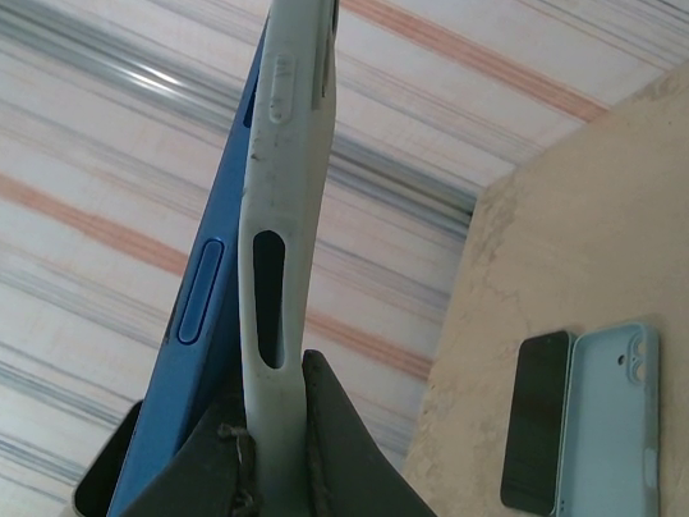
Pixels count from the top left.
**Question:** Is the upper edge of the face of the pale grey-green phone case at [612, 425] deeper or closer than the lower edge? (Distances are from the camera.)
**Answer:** deeper

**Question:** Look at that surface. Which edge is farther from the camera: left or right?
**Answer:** the left edge

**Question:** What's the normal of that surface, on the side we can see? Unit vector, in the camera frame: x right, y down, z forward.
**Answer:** [-0.90, -0.39, -0.17]

